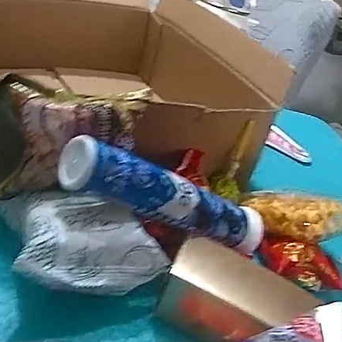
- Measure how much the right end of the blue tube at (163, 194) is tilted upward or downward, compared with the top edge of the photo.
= 24° down.
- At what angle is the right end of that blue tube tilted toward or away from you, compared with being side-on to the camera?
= 44° away.
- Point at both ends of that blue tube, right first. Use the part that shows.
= (260, 241) and (62, 153)
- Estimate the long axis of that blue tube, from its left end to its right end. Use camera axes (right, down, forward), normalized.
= x=0.69, y=0.31, z=0.65
